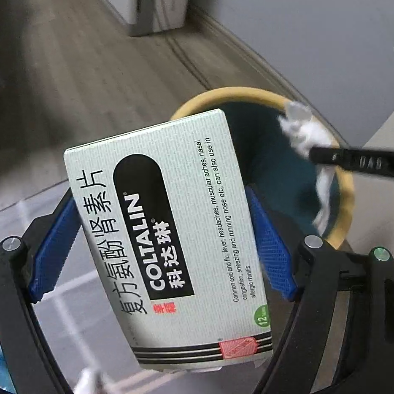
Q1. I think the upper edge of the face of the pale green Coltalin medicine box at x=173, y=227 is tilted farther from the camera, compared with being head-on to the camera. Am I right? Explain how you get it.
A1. Normal (right, down, forward): [-0.03, 0.14, -0.99]
Result: no

